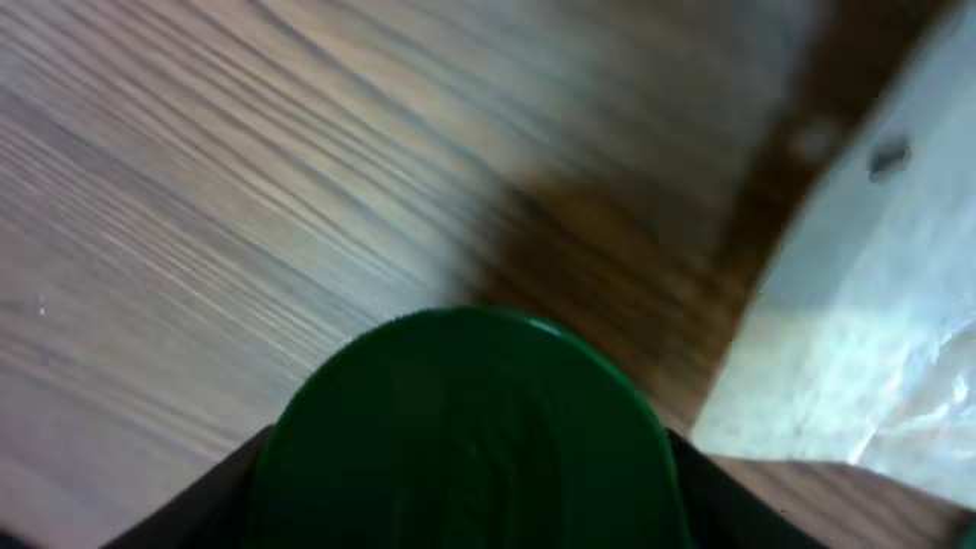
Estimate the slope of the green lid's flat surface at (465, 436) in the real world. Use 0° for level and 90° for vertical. 44°.
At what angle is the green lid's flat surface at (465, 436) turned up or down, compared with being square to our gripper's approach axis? Up by 40°.
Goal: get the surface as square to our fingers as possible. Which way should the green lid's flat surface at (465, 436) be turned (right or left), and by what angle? 0°.
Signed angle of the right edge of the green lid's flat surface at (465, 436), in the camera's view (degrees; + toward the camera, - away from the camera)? 2
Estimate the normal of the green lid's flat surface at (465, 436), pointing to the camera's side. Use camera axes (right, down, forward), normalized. [0.00, -0.26, -0.97]
